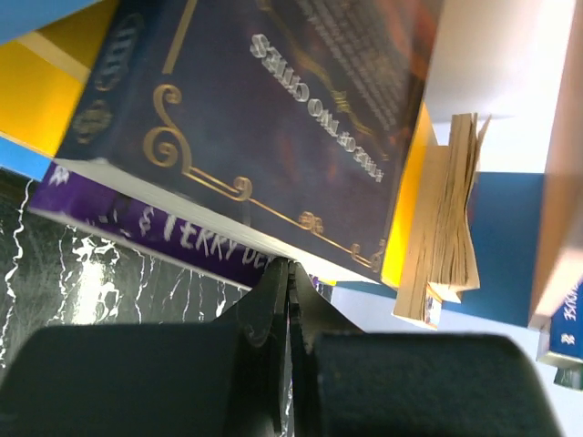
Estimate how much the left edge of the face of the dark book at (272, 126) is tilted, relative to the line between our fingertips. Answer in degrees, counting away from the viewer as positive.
-50
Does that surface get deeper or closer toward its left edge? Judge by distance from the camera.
closer
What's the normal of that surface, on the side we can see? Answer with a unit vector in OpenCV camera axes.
x=0.76, y=0.09, z=-0.64
